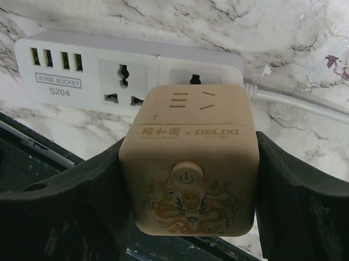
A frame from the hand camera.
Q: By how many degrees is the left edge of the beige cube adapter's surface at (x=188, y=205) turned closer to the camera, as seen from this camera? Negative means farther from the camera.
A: -5
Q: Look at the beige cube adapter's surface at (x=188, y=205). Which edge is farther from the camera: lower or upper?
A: Lower
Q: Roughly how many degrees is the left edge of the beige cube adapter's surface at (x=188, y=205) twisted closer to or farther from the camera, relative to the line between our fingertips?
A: 0 degrees
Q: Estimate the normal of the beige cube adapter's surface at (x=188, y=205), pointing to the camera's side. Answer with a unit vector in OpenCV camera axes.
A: (-0.11, 0.50, -0.86)
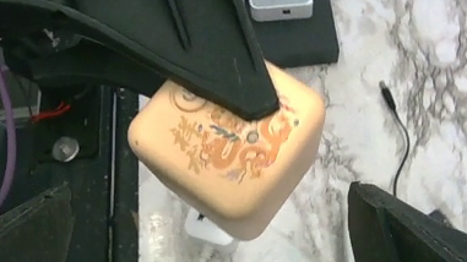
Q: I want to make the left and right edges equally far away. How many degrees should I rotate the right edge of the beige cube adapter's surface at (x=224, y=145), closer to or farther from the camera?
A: Turn it 5 degrees farther from the camera
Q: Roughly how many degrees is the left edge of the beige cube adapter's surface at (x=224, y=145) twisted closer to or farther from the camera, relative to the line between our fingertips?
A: 3 degrees farther
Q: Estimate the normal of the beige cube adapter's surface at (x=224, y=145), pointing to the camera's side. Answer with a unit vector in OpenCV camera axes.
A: (-0.06, -0.33, -0.94)
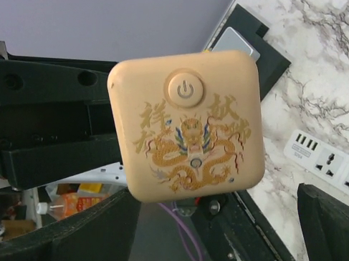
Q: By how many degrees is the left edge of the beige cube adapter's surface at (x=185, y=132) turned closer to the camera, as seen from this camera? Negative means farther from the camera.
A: -3
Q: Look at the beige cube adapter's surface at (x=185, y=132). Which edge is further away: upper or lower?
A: Lower
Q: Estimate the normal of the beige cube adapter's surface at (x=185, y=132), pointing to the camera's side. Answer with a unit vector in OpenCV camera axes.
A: (-0.08, 0.15, -0.98)
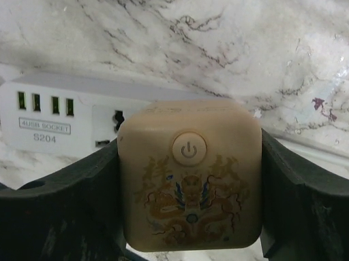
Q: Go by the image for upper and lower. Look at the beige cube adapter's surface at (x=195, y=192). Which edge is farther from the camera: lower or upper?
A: Lower
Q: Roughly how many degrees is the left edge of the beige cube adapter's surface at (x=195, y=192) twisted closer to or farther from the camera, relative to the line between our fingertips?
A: 5 degrees closer
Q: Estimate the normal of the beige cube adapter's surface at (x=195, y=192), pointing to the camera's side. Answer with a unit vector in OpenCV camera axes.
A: (-0.05, 0.11, -0.99)
